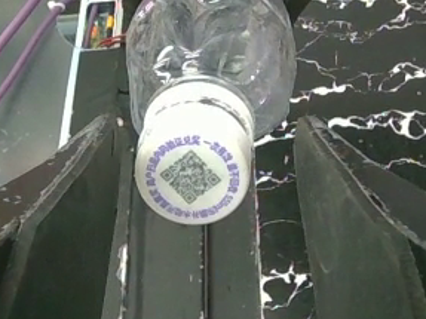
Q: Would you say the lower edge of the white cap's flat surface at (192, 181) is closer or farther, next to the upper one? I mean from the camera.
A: Farther
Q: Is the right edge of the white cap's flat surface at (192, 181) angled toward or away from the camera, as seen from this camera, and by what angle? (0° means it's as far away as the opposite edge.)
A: Toward the camera by 3°
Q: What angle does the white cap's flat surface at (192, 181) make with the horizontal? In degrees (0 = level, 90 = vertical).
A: 60°
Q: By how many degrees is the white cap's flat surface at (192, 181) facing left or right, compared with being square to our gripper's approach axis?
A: Left by 1°
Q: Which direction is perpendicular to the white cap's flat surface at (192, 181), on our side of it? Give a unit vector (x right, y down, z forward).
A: [-0.01, 0.61, -0.79]
